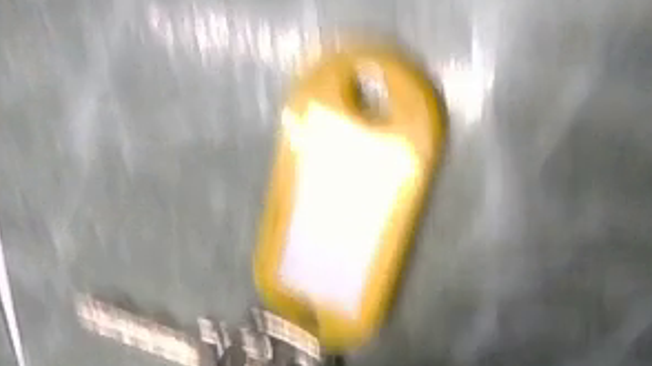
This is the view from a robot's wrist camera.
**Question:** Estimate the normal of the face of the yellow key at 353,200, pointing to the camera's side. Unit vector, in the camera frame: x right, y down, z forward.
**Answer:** [-0.44, 0.40, -0.80]

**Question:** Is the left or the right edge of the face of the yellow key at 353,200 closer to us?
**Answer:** right

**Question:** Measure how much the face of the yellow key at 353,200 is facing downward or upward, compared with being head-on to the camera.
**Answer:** down by 28°

